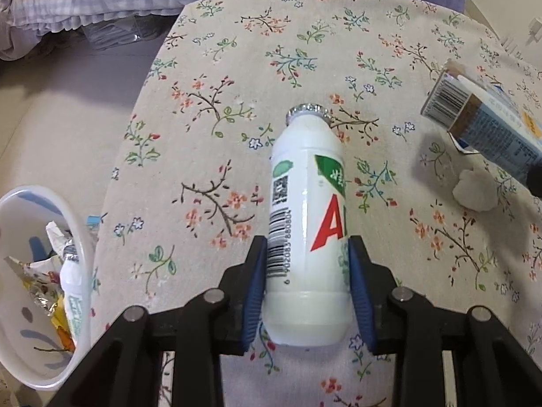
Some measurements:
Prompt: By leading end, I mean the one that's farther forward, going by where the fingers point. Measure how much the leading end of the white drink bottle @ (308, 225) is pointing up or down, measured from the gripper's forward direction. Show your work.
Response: Ends: upper (310, 103); lower (306, 346)
Axis, lower to upper (right, down, forward): [0.07, -0.93, 0.35]
Fingers: [0.11, -0.36, 0.93]
Result: up by 48°

